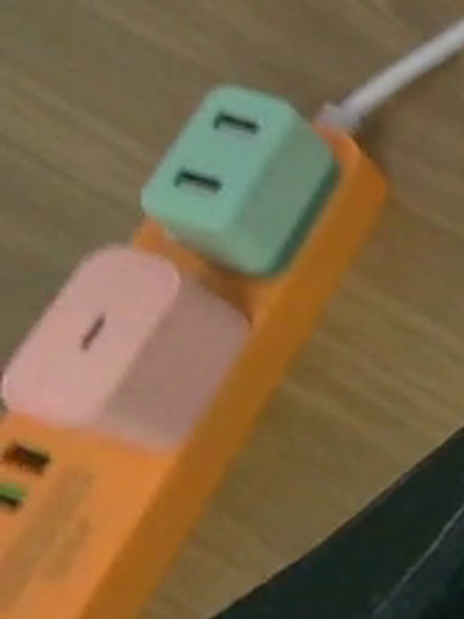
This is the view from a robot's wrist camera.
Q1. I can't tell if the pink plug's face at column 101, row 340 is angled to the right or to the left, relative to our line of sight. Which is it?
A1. Left.

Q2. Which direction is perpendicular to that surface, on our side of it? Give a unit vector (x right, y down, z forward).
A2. x=-0.37, y=-0.28, z=-0.88

